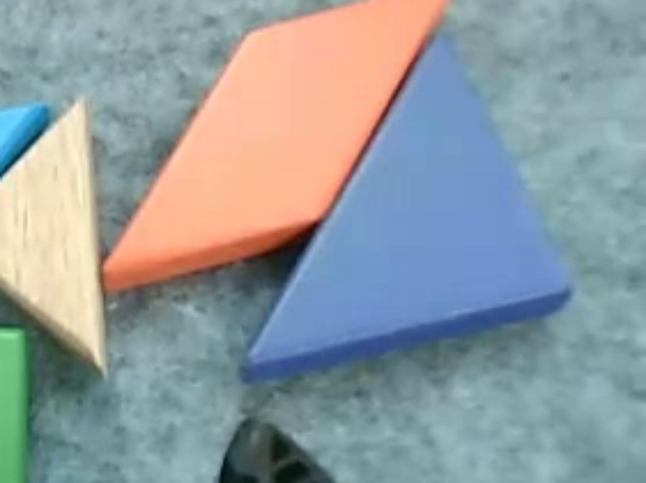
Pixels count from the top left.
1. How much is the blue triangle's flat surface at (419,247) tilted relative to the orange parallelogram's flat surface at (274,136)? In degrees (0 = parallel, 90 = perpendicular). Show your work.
Normal (right, down, forward): [0.11, -0.41, -0.91]
Other normal: [0.13, -0.40, -0.91]
Result: 1 degree
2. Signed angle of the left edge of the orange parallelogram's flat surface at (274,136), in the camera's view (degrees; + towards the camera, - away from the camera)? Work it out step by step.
Normal (right, down, forward): [0.13, -0.40, -0.91]
Result: 5
